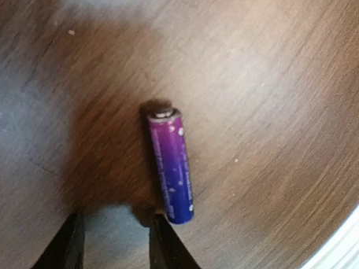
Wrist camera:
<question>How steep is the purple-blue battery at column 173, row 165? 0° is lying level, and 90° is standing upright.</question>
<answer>2 degrees</answer>
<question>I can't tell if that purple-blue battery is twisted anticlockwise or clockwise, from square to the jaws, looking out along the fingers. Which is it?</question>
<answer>anticlockwise</answer>
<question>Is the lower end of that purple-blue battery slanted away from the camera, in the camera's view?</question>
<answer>yes</answer>
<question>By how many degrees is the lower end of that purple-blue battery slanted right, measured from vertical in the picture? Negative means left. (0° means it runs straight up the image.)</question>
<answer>9</answer>
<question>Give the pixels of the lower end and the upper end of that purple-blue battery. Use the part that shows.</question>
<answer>column 182, row 223 and column 163, row 107</answer>
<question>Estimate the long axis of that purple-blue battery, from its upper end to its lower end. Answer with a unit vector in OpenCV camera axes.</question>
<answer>x=0.15, y=0.90, z=0.41</answer>
